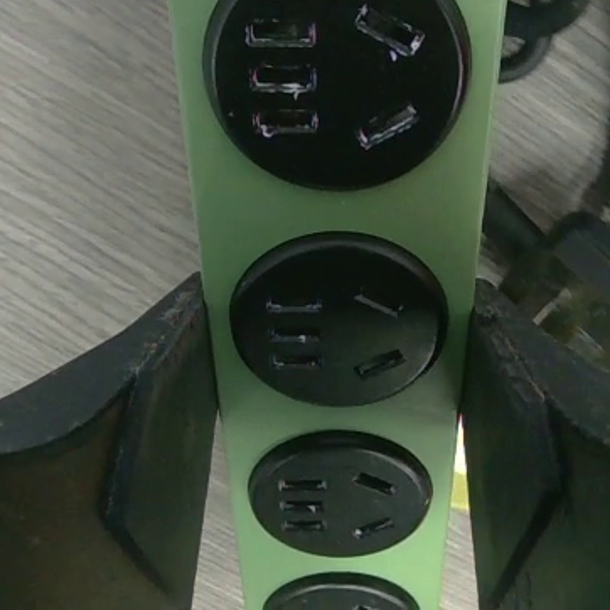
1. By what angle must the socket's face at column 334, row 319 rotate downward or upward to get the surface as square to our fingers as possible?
Turn it down by 27°.
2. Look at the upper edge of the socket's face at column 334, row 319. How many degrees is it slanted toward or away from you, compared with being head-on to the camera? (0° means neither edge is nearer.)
Toward by 31°.
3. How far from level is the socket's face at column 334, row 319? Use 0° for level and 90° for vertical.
10°.
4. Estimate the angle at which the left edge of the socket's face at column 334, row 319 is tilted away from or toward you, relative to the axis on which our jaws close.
Toward by 1°.
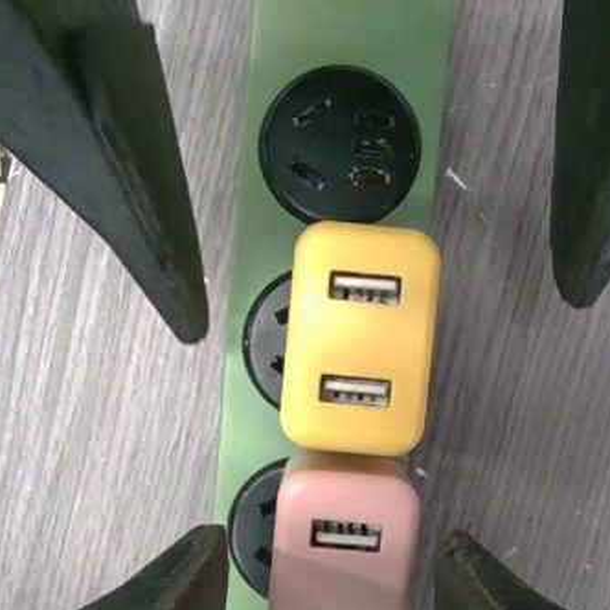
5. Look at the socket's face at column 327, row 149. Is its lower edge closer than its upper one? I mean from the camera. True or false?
True.
